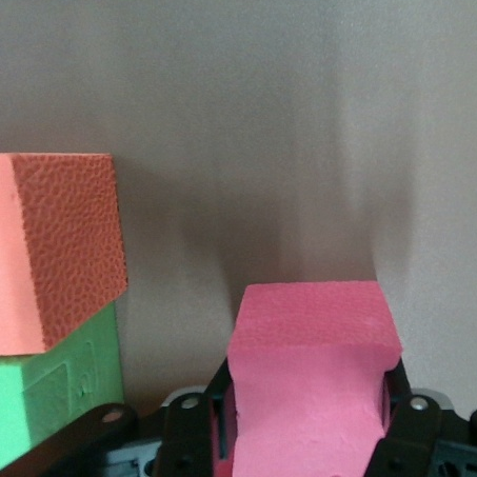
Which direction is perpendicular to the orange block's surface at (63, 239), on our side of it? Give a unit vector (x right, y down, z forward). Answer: [0.98, -0.03, -0.18]
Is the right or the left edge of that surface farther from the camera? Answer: Right.
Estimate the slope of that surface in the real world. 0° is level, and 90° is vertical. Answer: 90°.
